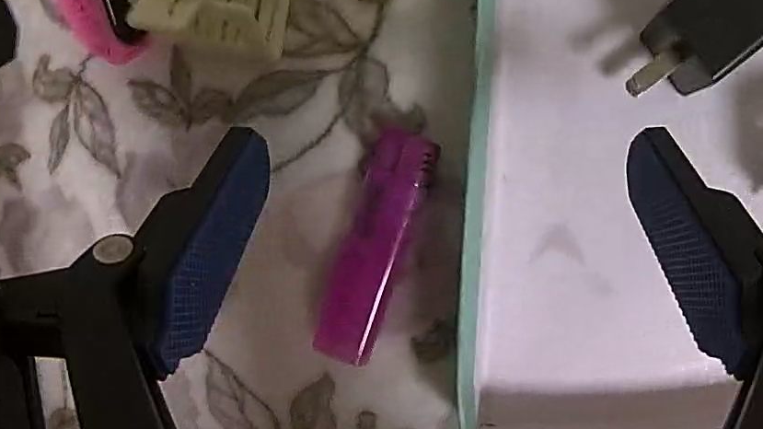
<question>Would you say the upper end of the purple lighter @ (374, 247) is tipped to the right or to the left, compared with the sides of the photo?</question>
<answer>right</answer>
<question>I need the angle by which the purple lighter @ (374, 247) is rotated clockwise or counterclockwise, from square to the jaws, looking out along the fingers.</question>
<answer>CW by 20 degrees</answer>
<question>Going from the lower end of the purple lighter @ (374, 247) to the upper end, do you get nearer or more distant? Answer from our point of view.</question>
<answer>nearer</answer>
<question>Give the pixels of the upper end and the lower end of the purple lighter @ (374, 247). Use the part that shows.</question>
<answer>(411, 132) and (337, 360)</answer>
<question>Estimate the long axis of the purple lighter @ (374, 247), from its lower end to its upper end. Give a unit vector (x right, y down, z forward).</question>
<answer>(0.30, -0.94, -0.16)</answer>
